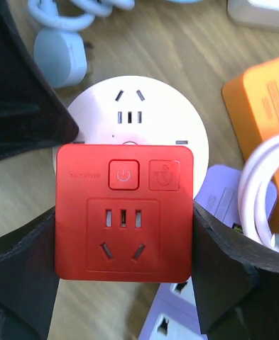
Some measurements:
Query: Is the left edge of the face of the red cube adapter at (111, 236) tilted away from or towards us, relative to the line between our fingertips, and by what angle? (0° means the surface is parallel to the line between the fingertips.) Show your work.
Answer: Normal (right, down, forward): (0.00, 0.02, -1.00)
Line between the fingertips: (1.00, -0.01, 0.00)
Result: 0°
